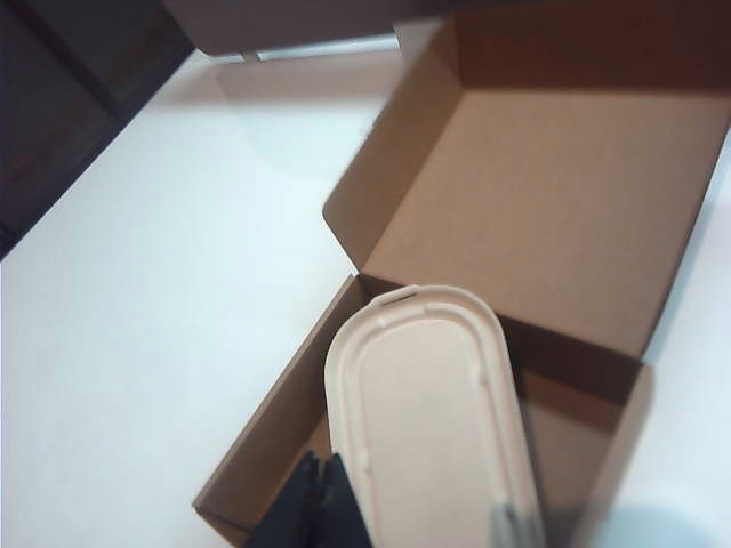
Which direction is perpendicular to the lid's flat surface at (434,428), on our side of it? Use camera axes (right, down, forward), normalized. [-0.52, -0.31, -0.79]
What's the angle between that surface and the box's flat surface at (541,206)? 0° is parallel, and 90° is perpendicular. 11 degrees.
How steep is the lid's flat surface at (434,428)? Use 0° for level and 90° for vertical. 16 degrees.
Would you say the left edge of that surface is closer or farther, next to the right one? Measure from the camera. Farther.
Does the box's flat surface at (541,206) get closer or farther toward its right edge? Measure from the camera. Closer.
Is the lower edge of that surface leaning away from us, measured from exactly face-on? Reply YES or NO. NO
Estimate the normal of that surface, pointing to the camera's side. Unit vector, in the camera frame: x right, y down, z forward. [-0.45, -0.48, -0.75]
